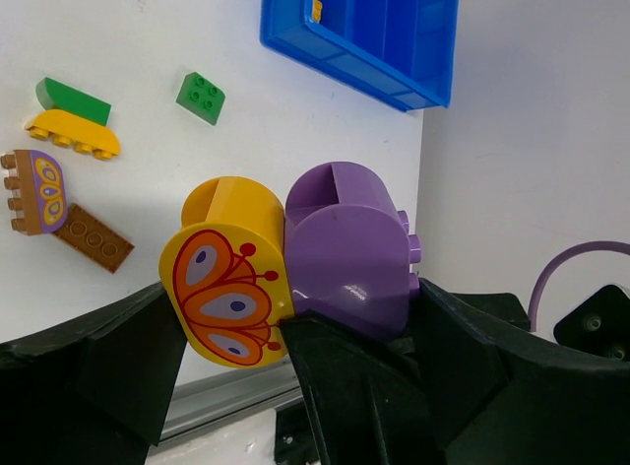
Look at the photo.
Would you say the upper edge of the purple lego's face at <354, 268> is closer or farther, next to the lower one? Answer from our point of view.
Closer

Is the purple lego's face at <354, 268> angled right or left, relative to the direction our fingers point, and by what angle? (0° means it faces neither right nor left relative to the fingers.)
Right by 1 degree

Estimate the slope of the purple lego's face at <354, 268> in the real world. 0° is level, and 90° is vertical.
51 degrees

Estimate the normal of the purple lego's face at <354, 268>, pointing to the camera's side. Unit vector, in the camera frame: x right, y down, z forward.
[0.01, 0.52, -0.85]

